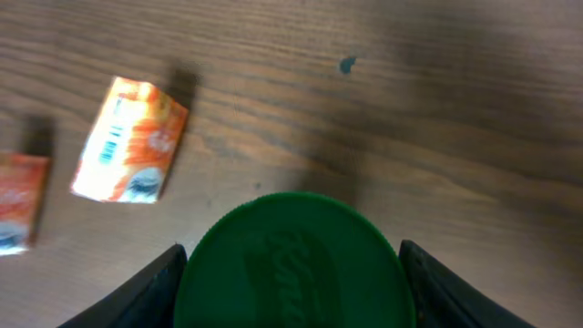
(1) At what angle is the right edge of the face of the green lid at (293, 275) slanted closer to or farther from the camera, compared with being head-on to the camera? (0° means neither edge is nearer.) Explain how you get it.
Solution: Normal (right, down, forward): x=0.03, y=-0.32, z=-0.95
Result: Farther from the camera by 2 degrees
